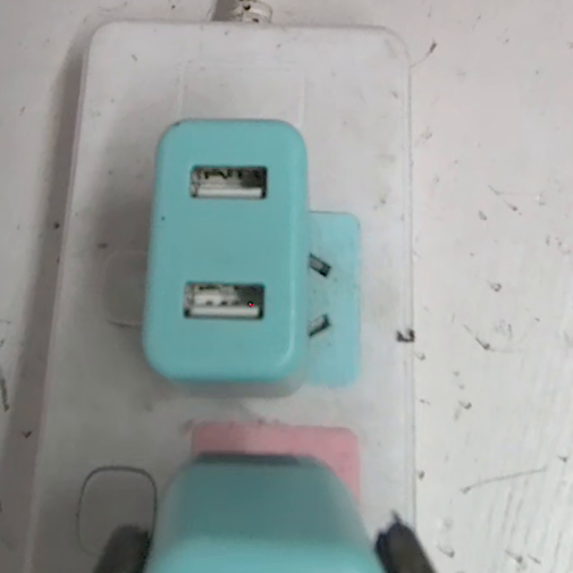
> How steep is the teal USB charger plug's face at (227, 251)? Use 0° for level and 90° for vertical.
1°
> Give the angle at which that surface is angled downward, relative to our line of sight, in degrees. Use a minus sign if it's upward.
-9
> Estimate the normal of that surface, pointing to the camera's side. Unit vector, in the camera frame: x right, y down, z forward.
(0.00, -0.11, -0.99)
